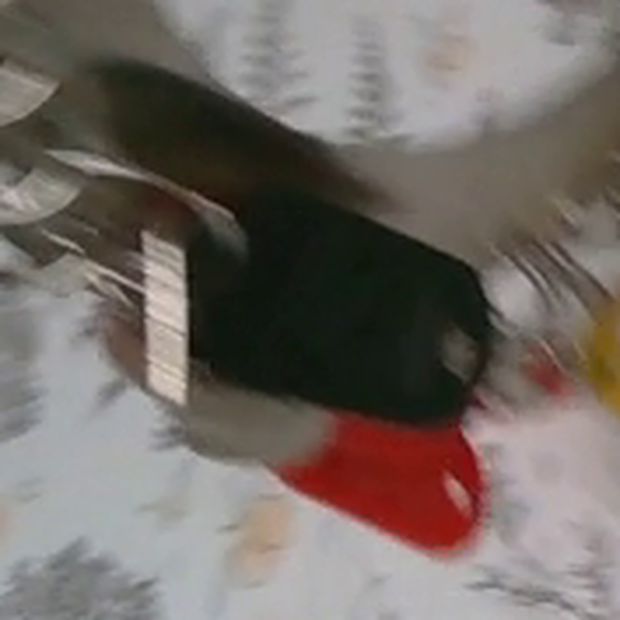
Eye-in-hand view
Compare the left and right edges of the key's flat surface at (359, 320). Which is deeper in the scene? Right
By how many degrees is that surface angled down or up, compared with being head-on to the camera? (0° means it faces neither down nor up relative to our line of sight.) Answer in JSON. {"direction": "down", "degrees": 10}
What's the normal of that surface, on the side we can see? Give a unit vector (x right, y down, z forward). (0.55, 0.14, -0.82)
